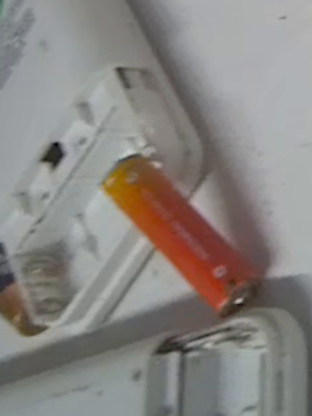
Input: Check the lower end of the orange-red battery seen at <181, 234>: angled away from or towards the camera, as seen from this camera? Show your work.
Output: Ends: lower <245, 302>; upper <115, 164>
Axis, upper to lower (right, down, forward): (0.59, 0.66, -0.47)
Result: Towards
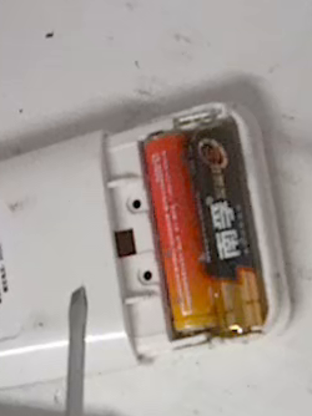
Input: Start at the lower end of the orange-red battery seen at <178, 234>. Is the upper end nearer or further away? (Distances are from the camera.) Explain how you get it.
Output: Ends: upper <162, 134>; lower <195, 334>
Axis, lower to upper (right, down, forward): (-0.17, -0.97, 0.19)
Result: Further away
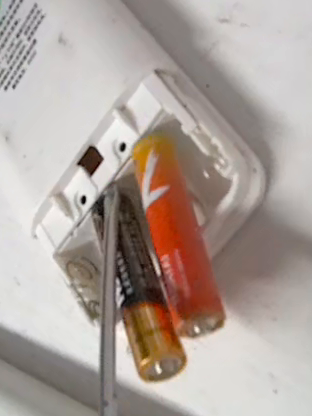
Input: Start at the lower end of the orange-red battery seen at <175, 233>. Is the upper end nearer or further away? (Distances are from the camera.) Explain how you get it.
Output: Ends: upper <146, 135>; lower <204, 334>
Axis, lower to upper (right, down, forward): (-0.26, -0.87, 0.42)
Result: Further away
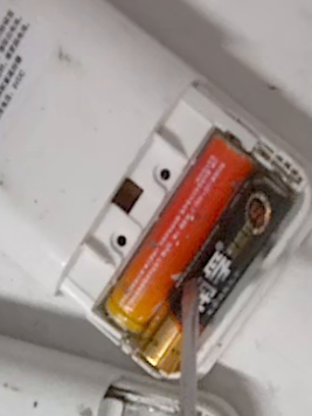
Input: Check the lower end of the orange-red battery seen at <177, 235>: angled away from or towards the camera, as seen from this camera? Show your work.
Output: Ends: lower <119, 326>; upper <235, 143>
Axis, upper to lower (right, down, forward): (-0.55, 0.82, 0.18)
Result: Away
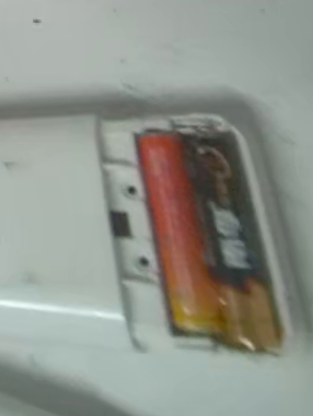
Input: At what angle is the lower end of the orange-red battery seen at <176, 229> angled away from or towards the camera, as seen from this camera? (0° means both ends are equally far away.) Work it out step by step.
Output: Ends: lower <195, 334>; upper <159, 132>
Axis, upper to lower (right, down, forward): (0.06, 0.99, -0.10)
Result: 5 deg towards
